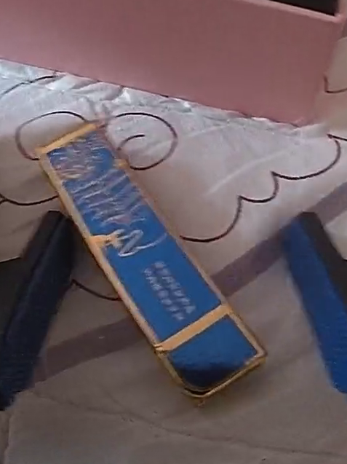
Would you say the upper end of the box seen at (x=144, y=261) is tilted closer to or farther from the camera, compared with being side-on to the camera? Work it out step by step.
Ends: upper (x=66, y=132); lower (x=229, y=384)
Axis, lower to upper (right, down, forward): [-0.52, -0.75, 0.41]
Result: Farther.
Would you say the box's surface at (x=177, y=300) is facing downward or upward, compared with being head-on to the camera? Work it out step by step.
Normal (right, down, forward): [0.00, -0.45, -0.89]
Result: Up.
